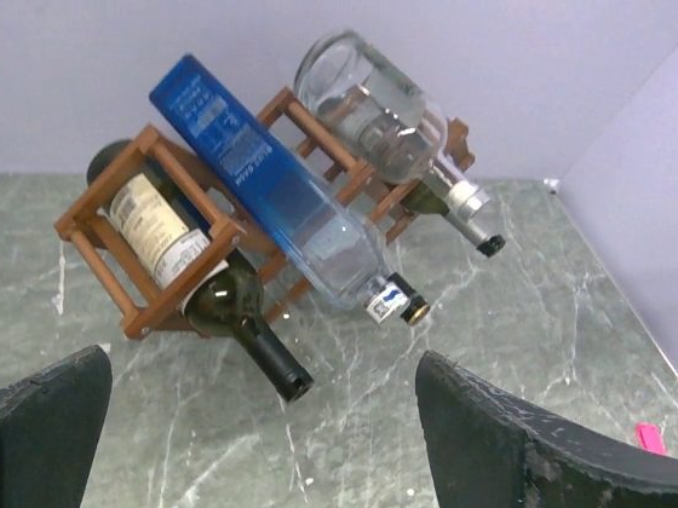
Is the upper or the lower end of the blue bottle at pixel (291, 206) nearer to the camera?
the lower end

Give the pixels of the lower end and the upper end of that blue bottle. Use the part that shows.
(408, 330) and (166, 75)

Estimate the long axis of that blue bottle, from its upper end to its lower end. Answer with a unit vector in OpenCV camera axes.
(0.66, 0.70, -0.26)

